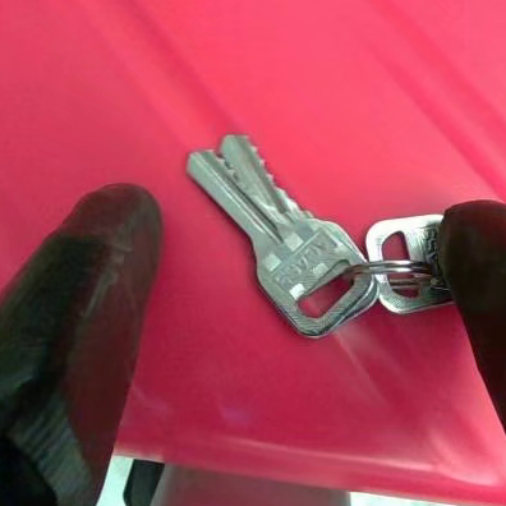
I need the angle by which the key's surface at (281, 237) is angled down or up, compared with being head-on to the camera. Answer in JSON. {"direction": "up", "degrees": 18}
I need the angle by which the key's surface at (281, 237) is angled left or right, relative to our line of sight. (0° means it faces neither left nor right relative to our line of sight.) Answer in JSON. {"direction": "left", "degrees": 1}
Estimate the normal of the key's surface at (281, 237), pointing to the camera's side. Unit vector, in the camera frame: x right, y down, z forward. x=-0.07, y=-0.28, z=-0.96
